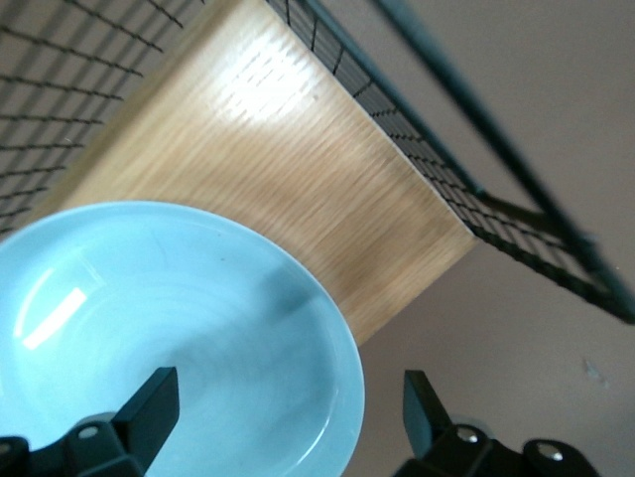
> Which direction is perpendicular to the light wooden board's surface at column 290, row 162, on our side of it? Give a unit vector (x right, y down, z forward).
x=0.03, y=0.28, z=-0.96
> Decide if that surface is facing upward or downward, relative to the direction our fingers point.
down
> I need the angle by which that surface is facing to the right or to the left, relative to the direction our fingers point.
right by 2 degrees
